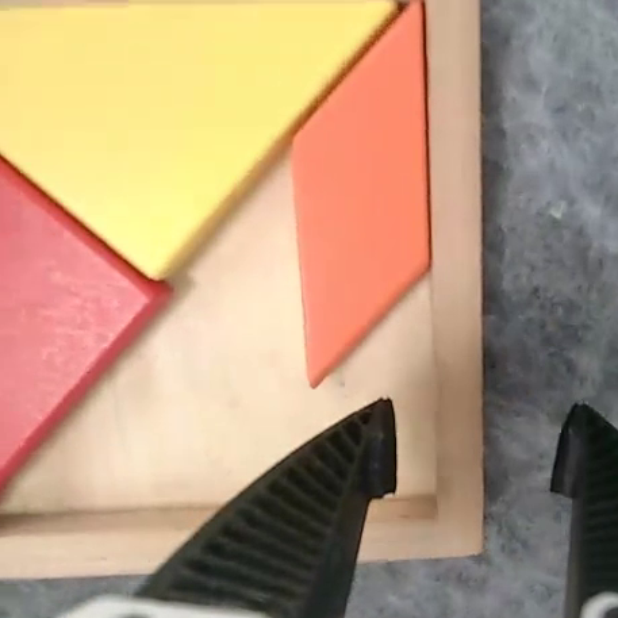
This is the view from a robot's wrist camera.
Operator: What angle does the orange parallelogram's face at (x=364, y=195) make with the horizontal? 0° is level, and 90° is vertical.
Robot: 3°
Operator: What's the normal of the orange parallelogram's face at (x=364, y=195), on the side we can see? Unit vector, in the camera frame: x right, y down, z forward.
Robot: [-0.20, 0.19, -0.96]
